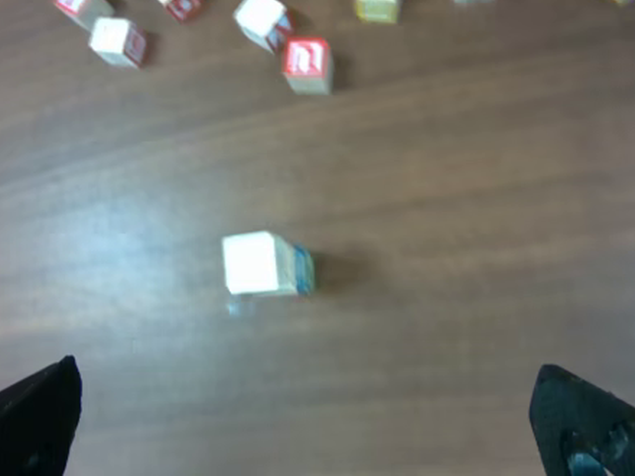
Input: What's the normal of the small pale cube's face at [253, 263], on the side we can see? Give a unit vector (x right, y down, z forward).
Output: x=-0.23, y=-0.12, z=-0.97
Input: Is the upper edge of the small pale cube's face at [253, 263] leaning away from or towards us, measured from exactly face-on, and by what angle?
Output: 4° away
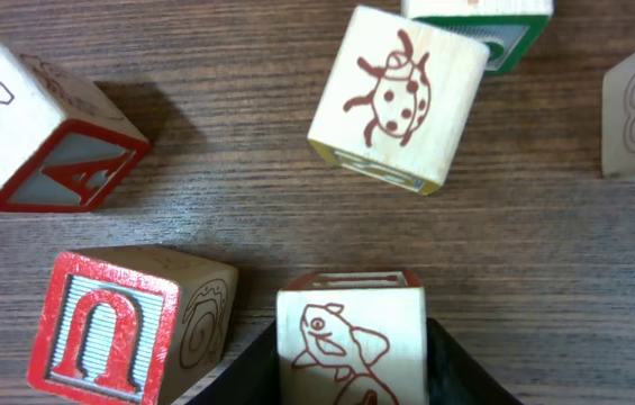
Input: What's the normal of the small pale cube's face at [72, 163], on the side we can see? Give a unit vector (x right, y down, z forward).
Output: x=0.71, y=0.68, z=-0.20
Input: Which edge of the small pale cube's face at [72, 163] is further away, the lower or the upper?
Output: lower
